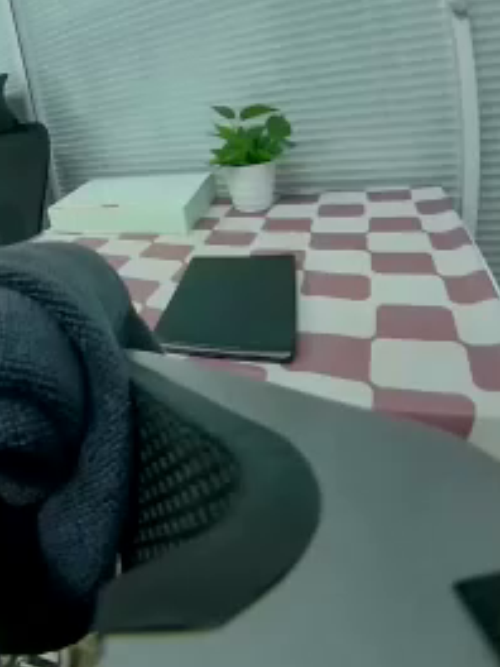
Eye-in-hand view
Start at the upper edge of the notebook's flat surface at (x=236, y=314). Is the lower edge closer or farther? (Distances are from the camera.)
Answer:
closer
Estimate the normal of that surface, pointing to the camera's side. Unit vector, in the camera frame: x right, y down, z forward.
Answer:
[-0.03, -0.82, -0.58]
